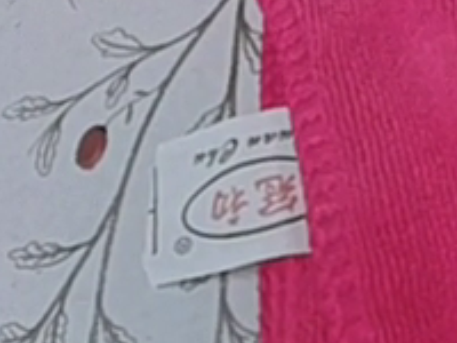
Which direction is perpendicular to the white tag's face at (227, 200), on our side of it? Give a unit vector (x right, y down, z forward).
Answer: [-0.33, -0.43, -0.84]
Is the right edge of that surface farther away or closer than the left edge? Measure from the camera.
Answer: Closer
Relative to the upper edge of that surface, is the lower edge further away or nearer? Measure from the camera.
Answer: Nearer
